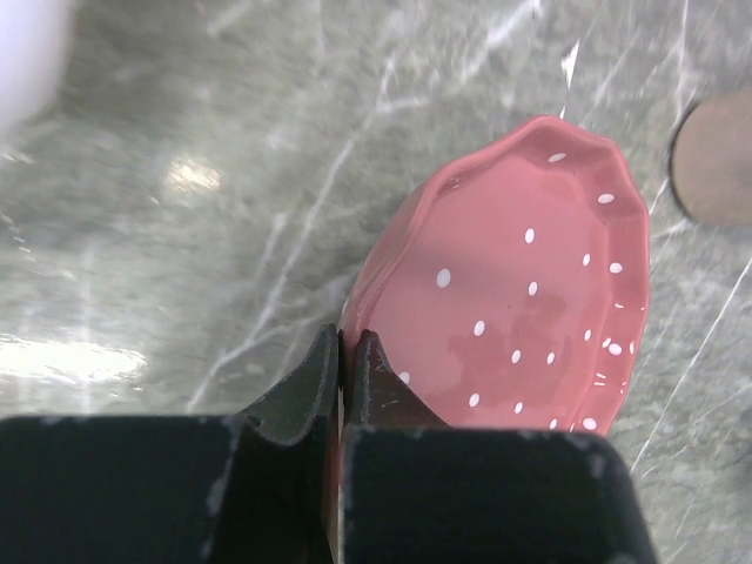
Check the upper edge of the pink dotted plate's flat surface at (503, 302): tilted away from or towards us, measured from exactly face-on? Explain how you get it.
Normal (right, down, forward): [0.44, 0.15, -0.88]
Result: Towards.
